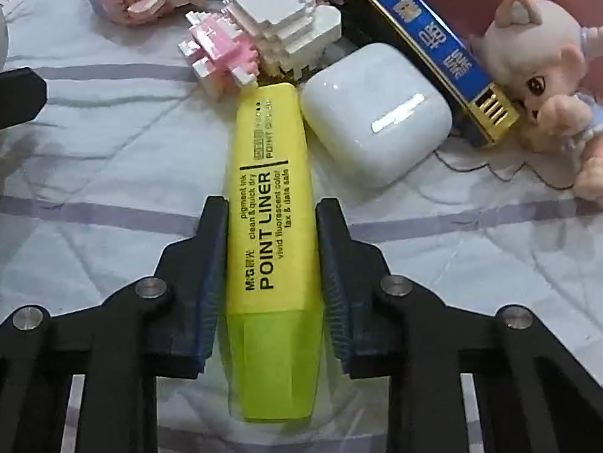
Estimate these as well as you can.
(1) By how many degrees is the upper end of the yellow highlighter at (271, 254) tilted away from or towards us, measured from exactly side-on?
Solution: away by 20 degrees
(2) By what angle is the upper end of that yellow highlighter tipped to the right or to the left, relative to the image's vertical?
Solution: left by 2 degrees
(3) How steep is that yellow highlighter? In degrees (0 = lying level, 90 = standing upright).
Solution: 5 degrees
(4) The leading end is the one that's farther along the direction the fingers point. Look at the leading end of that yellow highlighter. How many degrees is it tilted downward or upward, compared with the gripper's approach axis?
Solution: up by 38 degrees
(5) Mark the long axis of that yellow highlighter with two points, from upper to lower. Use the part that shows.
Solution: (266, 83) and (276, 422)
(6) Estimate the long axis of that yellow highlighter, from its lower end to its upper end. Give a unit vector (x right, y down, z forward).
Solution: [-0.06, -0.93, 0.35]
